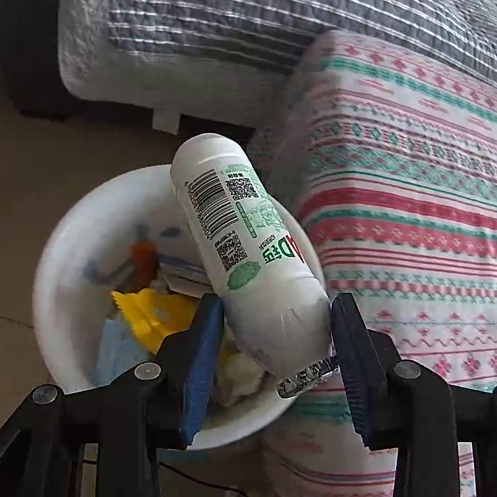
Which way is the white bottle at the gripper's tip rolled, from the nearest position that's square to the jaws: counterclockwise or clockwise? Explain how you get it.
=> Ends: upper (200, 134); lower (304, 369)
Axis, lower to upper (right, down, forward): (-0.39, -0.89, 0.23)
Fingers: (0.07, -0.36, 0.93)
Result: Counterclockwise.
